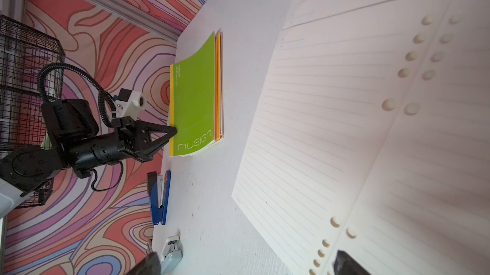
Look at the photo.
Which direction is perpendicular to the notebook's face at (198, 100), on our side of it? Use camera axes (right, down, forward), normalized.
x=-0.69, y=-0.24, z=-0.68
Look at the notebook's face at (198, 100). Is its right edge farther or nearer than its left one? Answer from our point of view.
Nearer.
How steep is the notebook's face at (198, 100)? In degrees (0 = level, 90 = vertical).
9°.
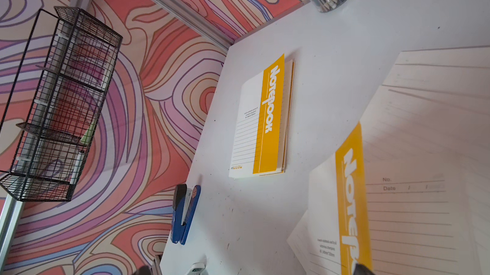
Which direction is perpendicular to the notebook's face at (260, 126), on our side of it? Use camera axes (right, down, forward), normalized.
x=-0.80, y=-0.29, z=-0.52
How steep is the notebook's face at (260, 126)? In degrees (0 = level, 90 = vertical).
4°.
